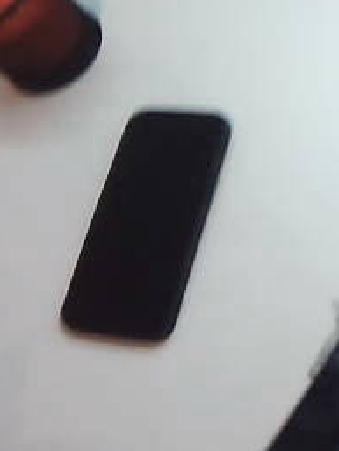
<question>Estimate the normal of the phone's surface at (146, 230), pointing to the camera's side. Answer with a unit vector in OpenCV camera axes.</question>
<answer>(-0.46, -0.32, -0.83)</answer>
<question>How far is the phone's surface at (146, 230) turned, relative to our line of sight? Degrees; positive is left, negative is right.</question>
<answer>31</answer>
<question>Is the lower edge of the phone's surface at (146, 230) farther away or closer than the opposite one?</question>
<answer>closer</answer>
